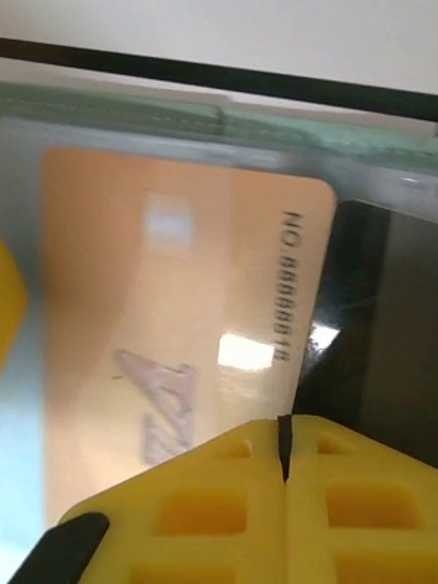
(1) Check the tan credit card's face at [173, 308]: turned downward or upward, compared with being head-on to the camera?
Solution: Down
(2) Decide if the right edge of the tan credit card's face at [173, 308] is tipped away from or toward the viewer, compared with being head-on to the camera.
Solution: Toward
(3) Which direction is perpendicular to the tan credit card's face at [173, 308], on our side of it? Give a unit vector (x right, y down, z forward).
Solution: [-0.48, 0.31, -0.82]
